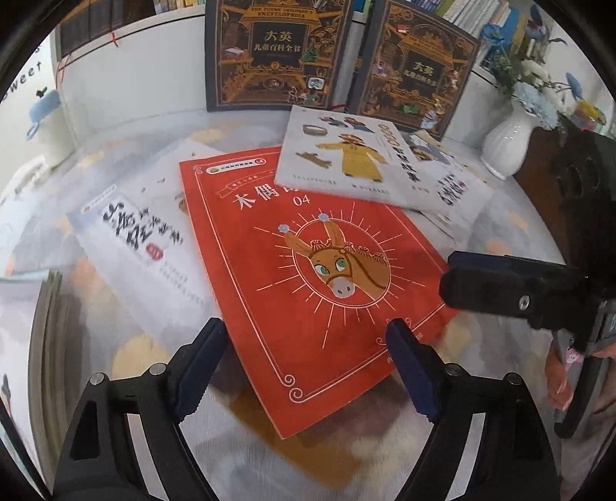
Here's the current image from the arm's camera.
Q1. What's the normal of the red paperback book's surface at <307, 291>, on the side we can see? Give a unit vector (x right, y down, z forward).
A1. [0.18, -0.59, -0.79]

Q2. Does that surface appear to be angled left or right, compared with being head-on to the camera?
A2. right

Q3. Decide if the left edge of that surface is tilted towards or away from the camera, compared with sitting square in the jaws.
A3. towards the camera

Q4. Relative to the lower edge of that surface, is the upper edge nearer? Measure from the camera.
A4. nope

